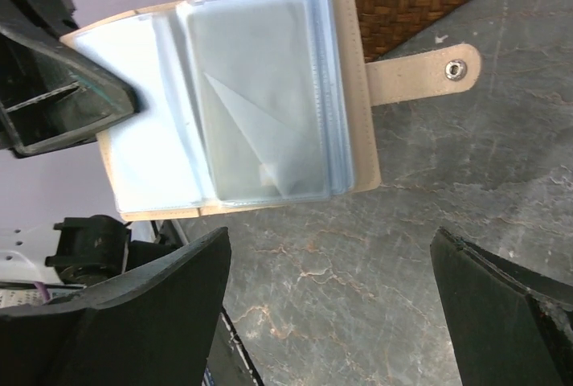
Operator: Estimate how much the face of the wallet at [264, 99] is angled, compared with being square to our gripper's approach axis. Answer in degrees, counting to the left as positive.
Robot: 7
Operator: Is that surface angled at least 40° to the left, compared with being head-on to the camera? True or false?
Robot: false
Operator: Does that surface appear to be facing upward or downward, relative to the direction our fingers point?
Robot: upward
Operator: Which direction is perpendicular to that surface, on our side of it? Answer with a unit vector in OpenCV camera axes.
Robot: [-0.23, 0.24, -0.94]
